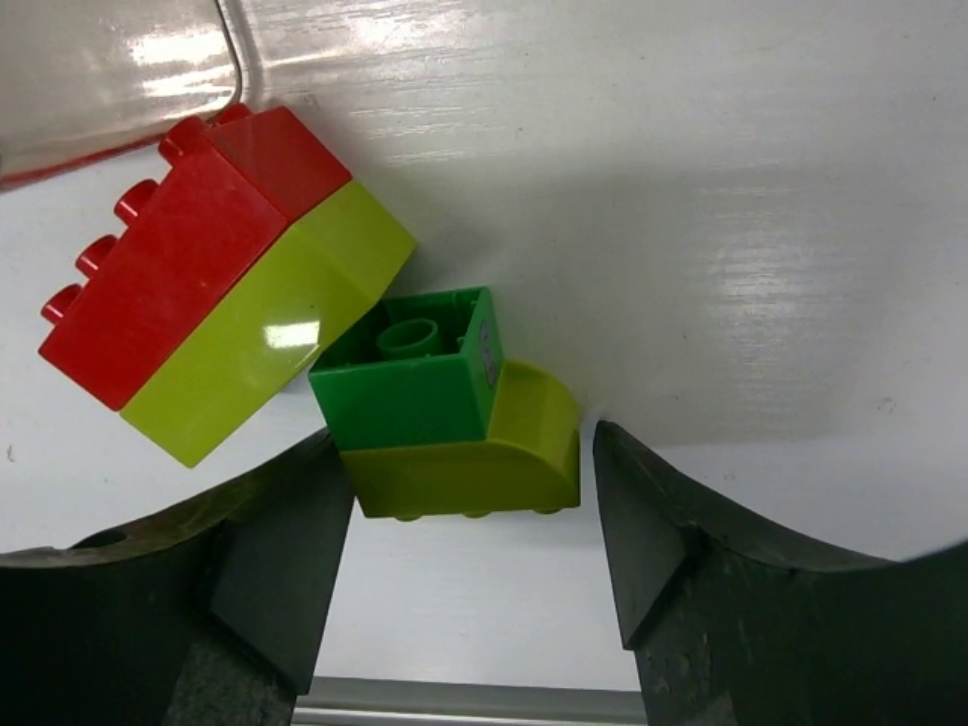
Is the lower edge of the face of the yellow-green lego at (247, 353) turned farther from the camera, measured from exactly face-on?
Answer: Yes.
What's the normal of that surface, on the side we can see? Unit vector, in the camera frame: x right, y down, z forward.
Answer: [-0.14, 0.51, -0.85]
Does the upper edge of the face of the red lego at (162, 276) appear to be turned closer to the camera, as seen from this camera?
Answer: Yes.
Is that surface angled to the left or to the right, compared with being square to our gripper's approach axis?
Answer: Left.
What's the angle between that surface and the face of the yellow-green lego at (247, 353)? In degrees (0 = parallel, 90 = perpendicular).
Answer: 2°.
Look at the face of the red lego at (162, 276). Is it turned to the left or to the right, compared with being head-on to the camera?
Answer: Left.
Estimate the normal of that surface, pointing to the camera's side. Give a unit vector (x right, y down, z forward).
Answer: [-0.16, 0.48, -0.86]
